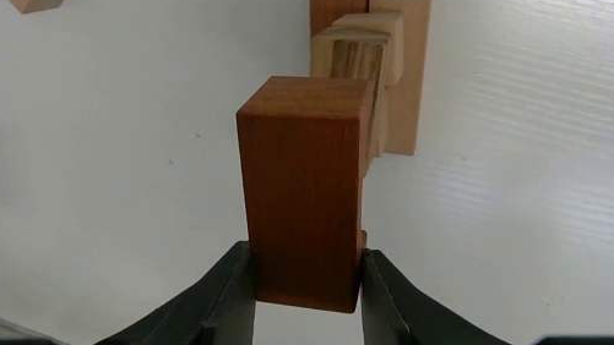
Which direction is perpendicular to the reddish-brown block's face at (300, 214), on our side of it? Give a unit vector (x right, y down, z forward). [-0.21, 0.47, -0.85]
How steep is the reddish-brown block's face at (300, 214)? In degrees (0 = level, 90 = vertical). 5°.
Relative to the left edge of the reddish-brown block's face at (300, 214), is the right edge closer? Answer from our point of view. Yep.
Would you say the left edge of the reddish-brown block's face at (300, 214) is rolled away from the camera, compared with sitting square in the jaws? Yep.
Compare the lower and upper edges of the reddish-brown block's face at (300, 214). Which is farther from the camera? Lower.
